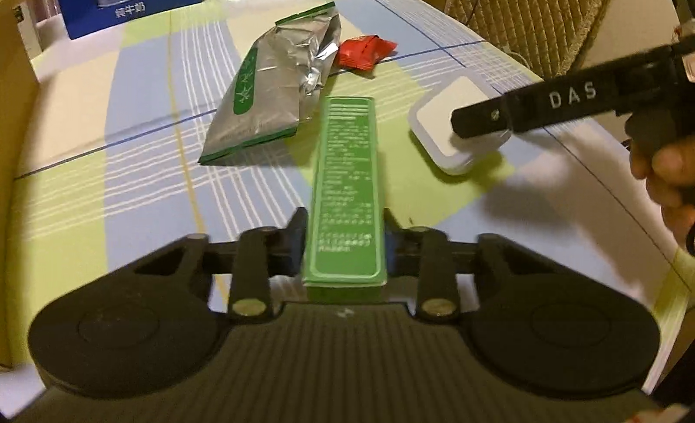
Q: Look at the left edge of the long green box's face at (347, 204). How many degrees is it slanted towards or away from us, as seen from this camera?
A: 0°
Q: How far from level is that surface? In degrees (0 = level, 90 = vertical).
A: 5°
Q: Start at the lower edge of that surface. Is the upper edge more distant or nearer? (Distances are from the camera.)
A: more distant
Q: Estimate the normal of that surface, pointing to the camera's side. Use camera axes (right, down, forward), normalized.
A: x=0.01, y=-0.56, z=-0.83
